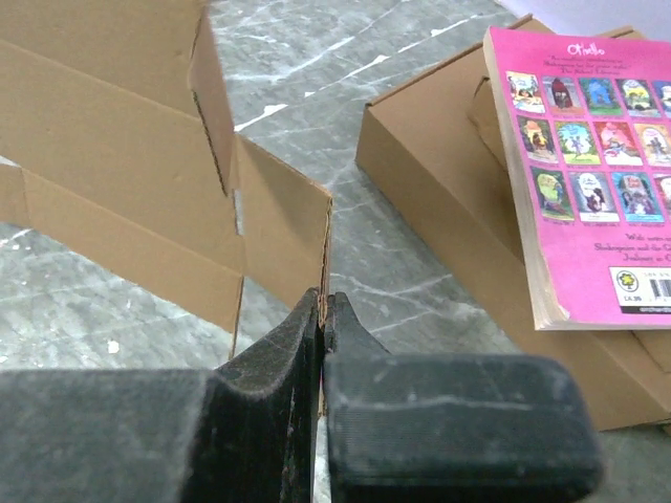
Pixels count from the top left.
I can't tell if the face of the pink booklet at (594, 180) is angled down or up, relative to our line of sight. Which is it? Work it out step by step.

Normal (right, down, forward): (0.05, -0.42, -0.91)
Result: Up.

